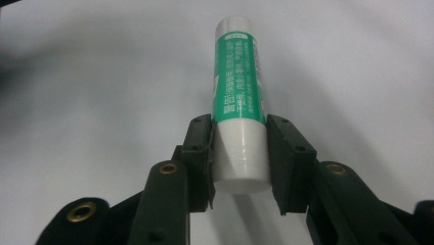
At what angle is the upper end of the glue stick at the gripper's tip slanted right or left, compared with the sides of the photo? 2 degrees left
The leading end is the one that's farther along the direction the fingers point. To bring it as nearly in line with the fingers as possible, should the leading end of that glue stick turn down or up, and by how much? Turn it 43 degrees down
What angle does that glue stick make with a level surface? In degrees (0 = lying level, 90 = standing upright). 0 degrees
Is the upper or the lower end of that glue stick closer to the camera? The lower end
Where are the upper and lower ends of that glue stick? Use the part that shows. (x=235, y=16) and (x=242, y=193)
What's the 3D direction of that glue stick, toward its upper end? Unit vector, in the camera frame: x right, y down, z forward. x=0.01, y=-0.87, z=0.49
